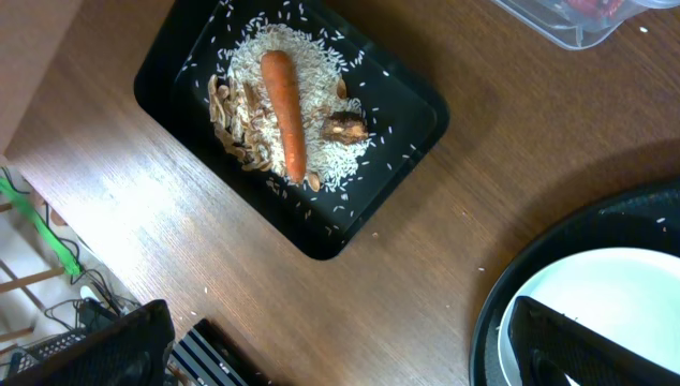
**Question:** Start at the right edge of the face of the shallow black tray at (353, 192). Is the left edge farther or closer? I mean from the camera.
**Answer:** farther

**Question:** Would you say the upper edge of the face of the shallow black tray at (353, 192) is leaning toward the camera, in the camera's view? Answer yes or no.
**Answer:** yes

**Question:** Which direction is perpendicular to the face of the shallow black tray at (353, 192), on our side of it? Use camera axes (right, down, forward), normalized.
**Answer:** (-0.21, 0.18, -0.96)

